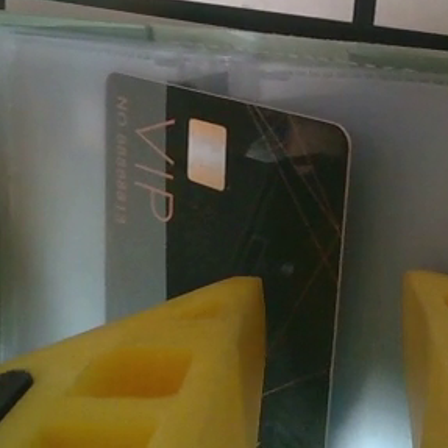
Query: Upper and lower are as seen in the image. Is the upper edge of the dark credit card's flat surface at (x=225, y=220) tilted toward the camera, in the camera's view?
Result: Yes
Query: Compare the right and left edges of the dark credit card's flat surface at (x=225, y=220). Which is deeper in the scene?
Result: Left
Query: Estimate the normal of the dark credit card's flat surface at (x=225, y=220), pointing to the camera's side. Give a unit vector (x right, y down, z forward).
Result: [-0.64, 0.29, -0.71]
